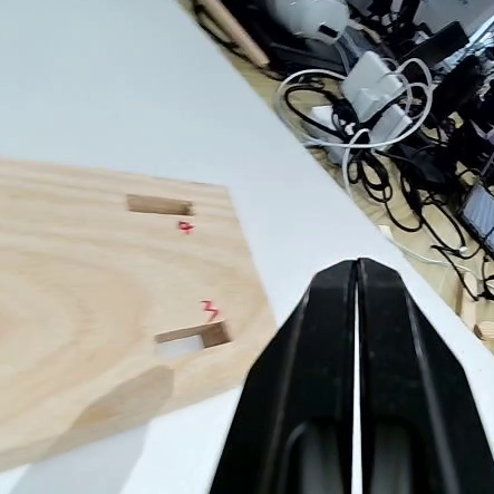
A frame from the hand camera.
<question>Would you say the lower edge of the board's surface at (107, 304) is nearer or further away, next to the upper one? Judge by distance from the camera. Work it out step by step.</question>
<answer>Normal (right, down, forward): (0.44, -0.56, -0.70)
Result: nearer</answer>
